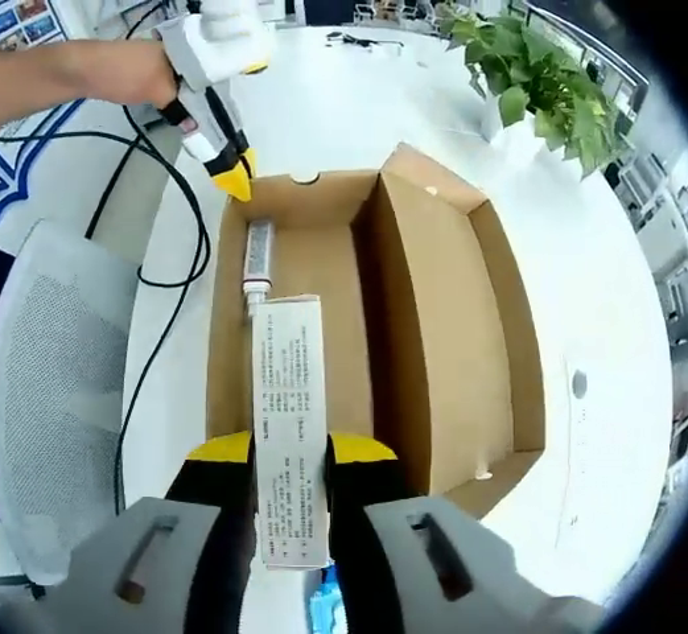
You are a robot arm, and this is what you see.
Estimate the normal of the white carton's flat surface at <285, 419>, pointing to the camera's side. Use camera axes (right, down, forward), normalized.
[0.08, -0.25, -0.96]
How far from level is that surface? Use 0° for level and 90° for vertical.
5 deg
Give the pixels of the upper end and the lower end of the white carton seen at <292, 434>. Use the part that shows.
<288, 296> and <296, 568>
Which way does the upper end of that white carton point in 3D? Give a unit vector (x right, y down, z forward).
[-0.08, -0.97, 0.25]
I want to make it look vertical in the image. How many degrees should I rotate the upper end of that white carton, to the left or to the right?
turn it 2 deg to the right
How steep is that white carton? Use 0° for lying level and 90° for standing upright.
5 deg
